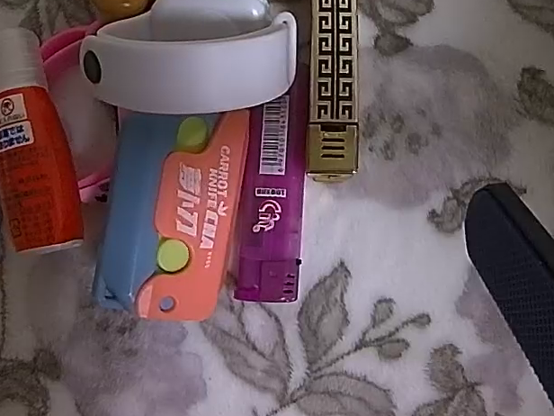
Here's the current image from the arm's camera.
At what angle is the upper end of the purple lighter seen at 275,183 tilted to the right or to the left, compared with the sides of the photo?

6 degrees to the right

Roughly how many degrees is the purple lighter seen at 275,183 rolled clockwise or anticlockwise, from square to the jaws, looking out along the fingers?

8 degrees clockwise

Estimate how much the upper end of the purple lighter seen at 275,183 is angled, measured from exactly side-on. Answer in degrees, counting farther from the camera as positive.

3

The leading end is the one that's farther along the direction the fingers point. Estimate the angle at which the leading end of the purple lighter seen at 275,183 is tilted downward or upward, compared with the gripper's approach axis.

56 degrees upward

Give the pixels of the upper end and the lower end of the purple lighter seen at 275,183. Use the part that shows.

287,64 and 262,301

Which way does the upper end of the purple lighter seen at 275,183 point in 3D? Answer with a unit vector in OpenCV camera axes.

(0.10, -1.00, 0.01)

